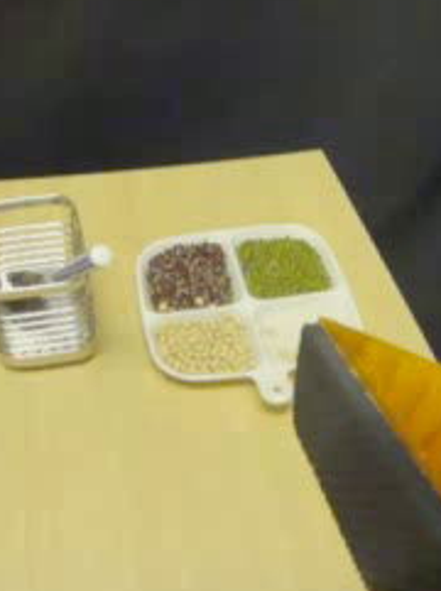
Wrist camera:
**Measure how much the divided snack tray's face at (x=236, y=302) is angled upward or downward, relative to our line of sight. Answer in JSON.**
{"direction": "up", "degrees": 39}

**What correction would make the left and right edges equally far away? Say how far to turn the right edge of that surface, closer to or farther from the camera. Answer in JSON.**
{"turn": "none", "degrees": 0}

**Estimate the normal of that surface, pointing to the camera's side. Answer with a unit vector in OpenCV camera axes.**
(-0.01, -0.64, -0.77)

